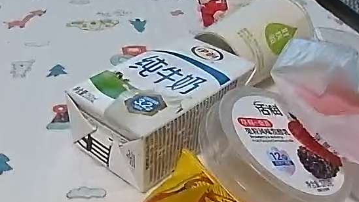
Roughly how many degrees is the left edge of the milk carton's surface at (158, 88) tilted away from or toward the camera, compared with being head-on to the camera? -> 2° toward the camera.
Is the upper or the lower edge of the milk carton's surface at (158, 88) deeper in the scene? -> The upper edge.
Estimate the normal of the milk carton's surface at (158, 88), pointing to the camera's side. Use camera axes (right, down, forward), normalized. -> (0.05, -0.83, -0.55)
